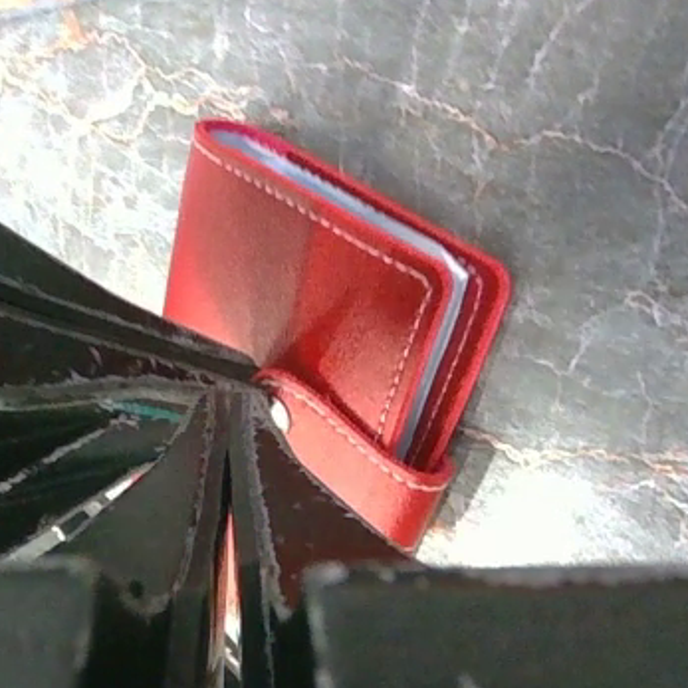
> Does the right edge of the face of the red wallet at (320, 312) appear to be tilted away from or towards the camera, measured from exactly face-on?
towards the camera
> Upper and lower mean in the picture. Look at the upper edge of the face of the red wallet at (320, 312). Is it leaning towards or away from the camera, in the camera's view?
towards the camera
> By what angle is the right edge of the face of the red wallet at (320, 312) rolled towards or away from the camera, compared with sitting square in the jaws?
towards the camera by 48 deg
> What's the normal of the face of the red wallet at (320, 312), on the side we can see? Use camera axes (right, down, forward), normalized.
(-0.66, 0.18, -0.73)
